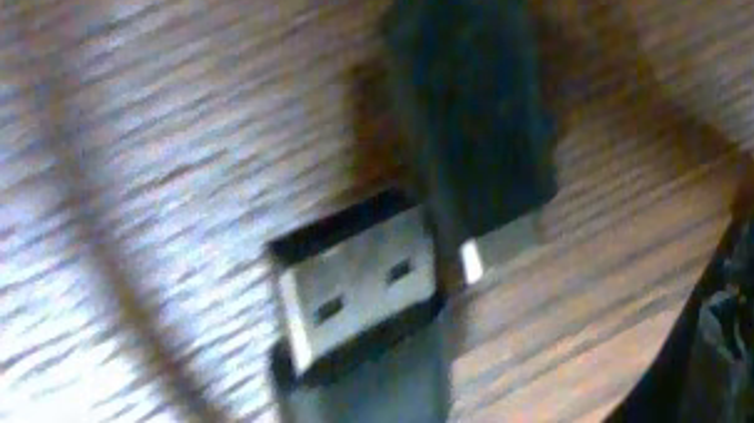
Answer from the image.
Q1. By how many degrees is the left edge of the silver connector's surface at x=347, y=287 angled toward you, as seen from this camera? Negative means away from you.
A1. -6

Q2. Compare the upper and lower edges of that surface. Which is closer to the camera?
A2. the upper edge

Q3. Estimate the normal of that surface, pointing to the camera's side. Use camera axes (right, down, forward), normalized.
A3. x=-0.07, y=0.57, z=-0.82

